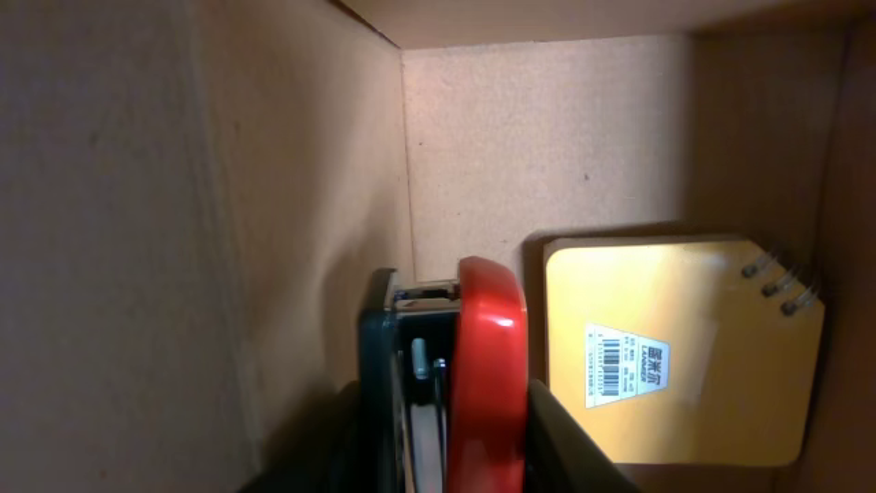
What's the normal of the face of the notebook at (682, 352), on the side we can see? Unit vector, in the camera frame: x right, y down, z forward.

(-0.15, 0.28, -0.95)

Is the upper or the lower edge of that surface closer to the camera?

Upper

